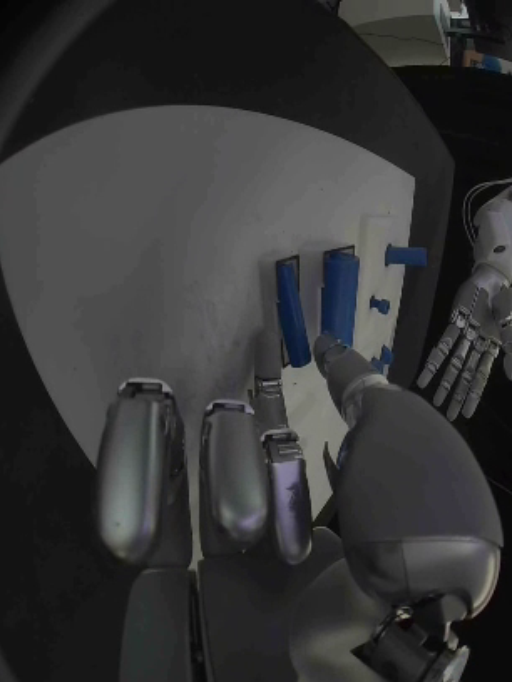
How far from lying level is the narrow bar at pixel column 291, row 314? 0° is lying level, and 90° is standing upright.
15 deg
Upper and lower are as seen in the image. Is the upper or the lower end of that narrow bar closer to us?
upper
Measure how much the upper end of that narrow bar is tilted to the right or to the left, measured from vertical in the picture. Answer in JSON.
{"direction": "left", "degrees": 9}
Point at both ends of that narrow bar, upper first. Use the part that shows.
column 283, row 259 and column 299, row 367
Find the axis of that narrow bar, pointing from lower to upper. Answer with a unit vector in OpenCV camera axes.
x=-0.24, y=-0.95, z=-0.20
